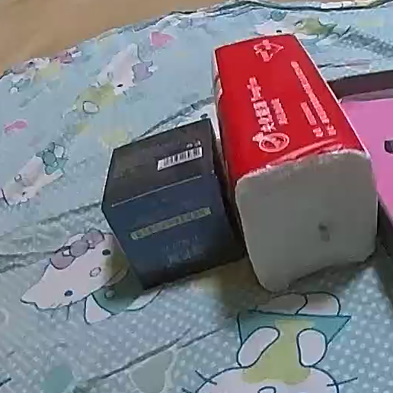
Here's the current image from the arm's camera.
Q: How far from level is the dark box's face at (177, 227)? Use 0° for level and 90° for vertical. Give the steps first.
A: Normal (right, down, forward): x=0.05, y=0.54, z=-0.84
Up: x=-0.24, y=-0.71, z=-0.67
Result: 80°.
